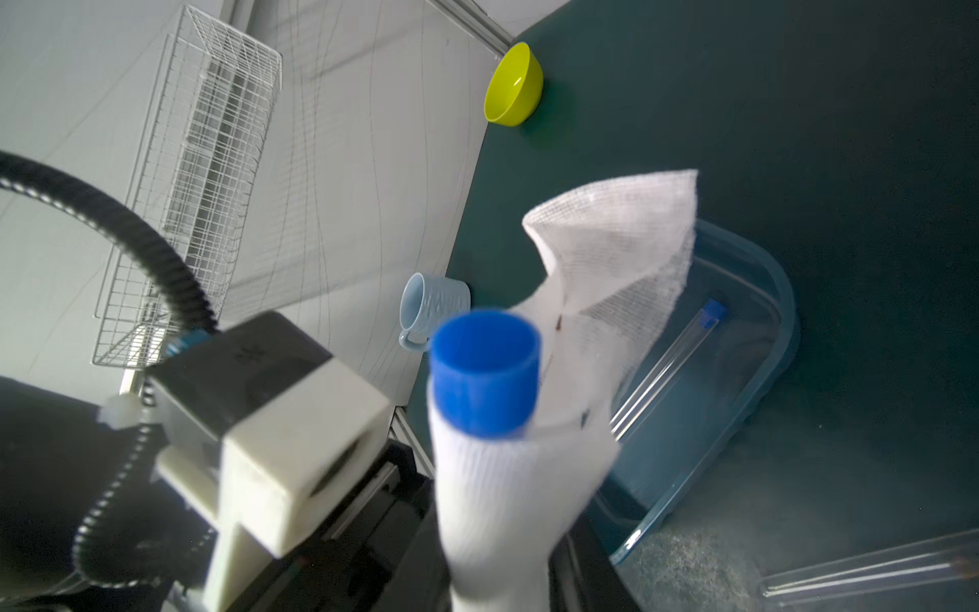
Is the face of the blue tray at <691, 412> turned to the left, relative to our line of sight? yes
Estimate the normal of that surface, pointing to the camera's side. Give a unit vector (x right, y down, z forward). x=-0.80, y=-0.24, z=-0.55
